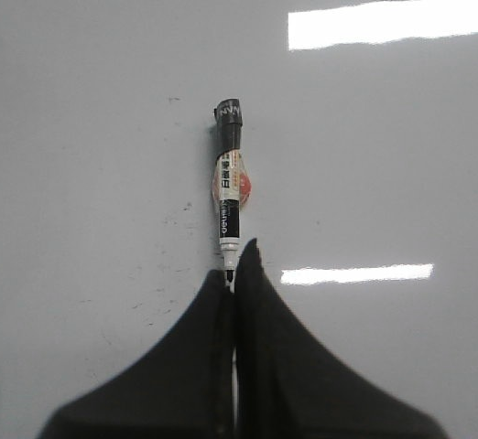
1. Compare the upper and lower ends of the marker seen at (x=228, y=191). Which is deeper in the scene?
the upper end
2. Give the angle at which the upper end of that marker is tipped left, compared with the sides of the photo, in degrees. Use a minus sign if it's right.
0
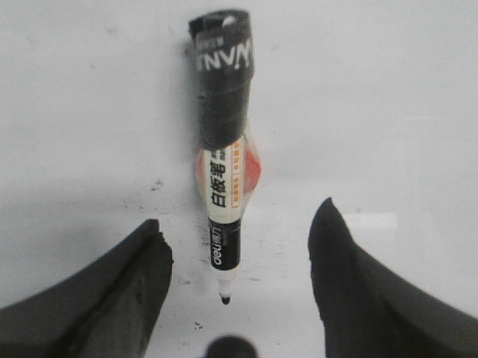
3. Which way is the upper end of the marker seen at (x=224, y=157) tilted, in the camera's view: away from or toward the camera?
toward
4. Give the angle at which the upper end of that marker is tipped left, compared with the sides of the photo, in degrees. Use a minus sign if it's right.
0
